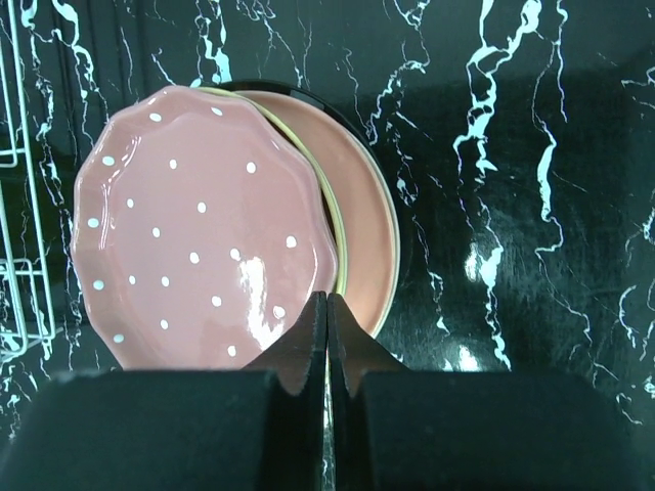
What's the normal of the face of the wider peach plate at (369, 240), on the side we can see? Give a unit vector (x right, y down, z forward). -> (-0.37, 0.10, -0.92)
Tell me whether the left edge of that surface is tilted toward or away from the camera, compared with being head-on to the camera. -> Away from the camera
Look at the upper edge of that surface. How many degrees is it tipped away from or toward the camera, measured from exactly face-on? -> Toward the camera by 5°
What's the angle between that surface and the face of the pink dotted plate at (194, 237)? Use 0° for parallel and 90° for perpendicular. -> 6°
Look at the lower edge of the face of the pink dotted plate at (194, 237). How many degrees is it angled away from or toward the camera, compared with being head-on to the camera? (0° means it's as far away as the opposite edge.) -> Away from the camera by 9°
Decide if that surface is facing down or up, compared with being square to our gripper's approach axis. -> Up
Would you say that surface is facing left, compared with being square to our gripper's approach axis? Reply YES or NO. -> YES
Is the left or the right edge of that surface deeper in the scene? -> The left edge
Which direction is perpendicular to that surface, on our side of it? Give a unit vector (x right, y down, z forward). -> (-0.28, 0.14, -0.95)
